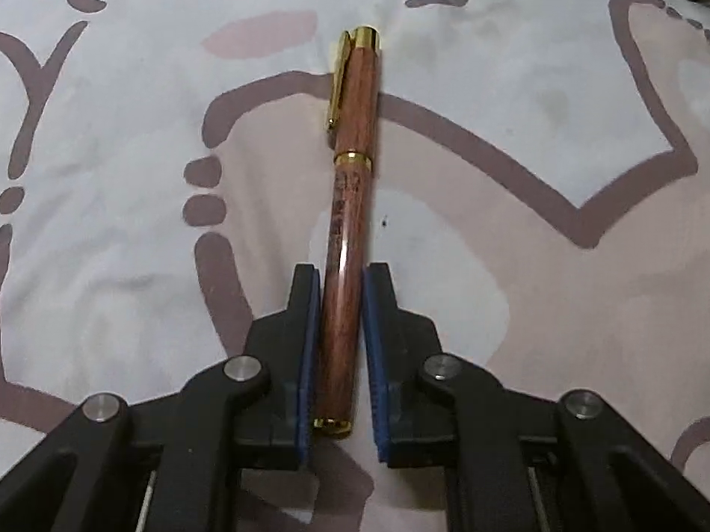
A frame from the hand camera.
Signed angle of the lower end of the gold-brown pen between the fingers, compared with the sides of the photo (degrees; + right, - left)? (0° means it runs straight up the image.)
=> -4
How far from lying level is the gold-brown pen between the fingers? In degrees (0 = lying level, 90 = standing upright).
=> 0 degrees
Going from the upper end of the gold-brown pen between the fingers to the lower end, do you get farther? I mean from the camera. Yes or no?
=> no
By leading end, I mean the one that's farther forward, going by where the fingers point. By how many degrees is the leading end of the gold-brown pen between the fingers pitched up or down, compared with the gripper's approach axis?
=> up by 41 degrees
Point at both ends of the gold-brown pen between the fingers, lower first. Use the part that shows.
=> <332, 436> and <359, 25>
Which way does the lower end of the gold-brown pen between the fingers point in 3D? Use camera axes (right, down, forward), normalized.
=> x=-0.05, y=0.93, z=-0.36
